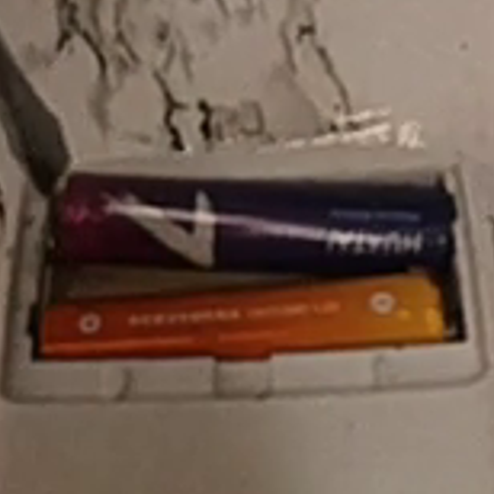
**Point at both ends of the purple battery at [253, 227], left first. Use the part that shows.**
[53, 220] and [454, 230]

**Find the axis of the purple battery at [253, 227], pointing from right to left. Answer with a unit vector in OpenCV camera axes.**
(-1.00, -0.03, 0.01)

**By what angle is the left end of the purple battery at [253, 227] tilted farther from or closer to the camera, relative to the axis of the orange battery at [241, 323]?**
2° closer

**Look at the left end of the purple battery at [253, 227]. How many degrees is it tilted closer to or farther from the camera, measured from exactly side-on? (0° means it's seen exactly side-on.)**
0°

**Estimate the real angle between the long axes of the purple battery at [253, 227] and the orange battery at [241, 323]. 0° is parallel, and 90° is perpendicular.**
6°

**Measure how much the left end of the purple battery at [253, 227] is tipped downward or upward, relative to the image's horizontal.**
1° up

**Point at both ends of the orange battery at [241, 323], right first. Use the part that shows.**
[444, 308] and [38, 333]

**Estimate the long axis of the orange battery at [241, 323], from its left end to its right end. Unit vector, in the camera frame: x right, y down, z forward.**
(1.00, -0.07, -0.04)

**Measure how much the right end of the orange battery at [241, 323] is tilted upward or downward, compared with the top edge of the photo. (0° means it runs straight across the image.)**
4° up

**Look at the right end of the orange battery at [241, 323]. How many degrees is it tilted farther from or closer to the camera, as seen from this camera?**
3° closer

